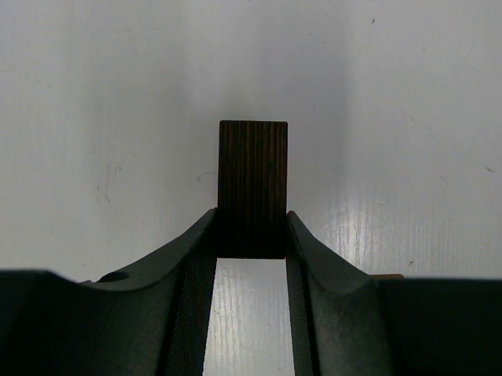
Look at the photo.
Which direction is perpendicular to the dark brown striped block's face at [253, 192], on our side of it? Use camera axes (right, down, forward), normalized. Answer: [-0.02, 0.00, -1.00]
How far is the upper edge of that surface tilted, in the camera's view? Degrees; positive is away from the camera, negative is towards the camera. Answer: -1
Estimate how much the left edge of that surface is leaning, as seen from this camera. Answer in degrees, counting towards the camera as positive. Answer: -1
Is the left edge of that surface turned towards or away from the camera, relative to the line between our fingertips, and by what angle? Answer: Towards by 2 degrees.
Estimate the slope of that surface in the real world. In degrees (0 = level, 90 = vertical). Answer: 2 degrees.
